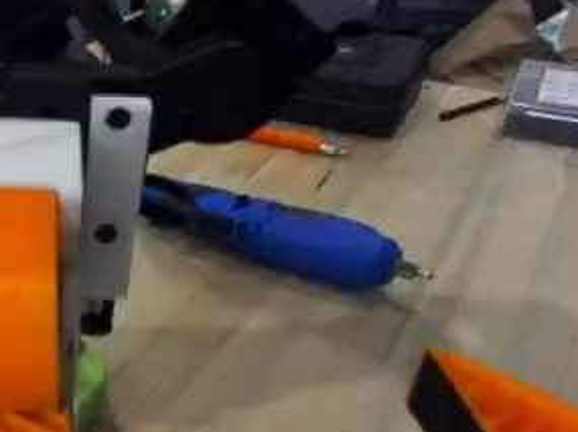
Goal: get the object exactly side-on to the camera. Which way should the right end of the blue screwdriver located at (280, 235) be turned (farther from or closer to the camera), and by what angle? Turn it 19° farther from the camera.
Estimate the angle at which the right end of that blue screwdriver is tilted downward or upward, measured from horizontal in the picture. 17° down.
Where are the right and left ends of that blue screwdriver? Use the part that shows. (430, 280) and (142, 194)
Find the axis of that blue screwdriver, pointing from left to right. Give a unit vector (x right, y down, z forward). (0.91, 0.28, -0.31)
